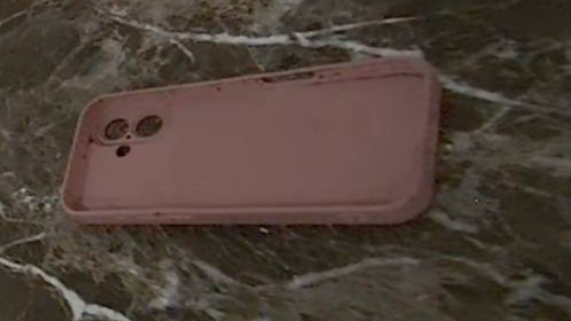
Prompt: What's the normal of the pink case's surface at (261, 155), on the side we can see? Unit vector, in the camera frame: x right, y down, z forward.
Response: x=-0.41, y=-0.56, z=-0.73

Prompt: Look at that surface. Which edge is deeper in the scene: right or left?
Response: left

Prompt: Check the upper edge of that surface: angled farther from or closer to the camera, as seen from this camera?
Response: farther

